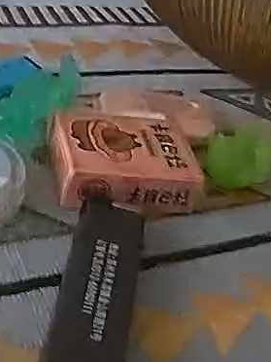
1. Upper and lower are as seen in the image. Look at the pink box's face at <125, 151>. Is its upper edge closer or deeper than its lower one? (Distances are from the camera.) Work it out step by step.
Normal (right, down, forward): [0.26, -0.76, -0.59]
Result: Deeper
